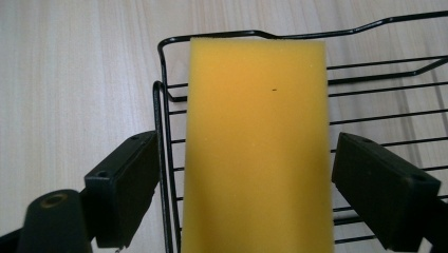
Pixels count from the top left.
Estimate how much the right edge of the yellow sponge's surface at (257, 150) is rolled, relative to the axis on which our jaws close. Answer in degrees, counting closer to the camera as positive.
2
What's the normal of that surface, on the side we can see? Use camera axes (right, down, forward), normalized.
(-0.02, -0.13, -0.99)
